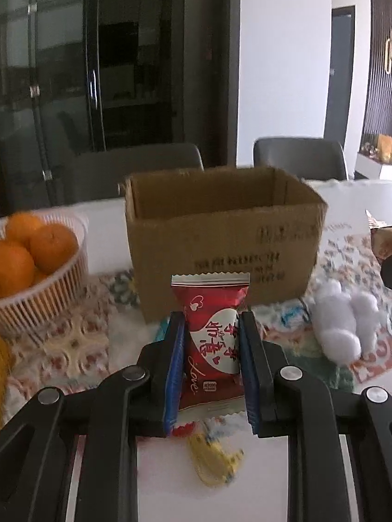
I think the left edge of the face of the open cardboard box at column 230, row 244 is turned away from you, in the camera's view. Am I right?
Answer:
No
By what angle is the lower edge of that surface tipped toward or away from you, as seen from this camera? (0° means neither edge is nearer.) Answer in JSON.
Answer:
{"direction": "away", "degrees": 35}
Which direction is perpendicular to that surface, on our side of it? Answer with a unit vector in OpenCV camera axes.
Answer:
x=0.17, y=0.60, z=-0.78
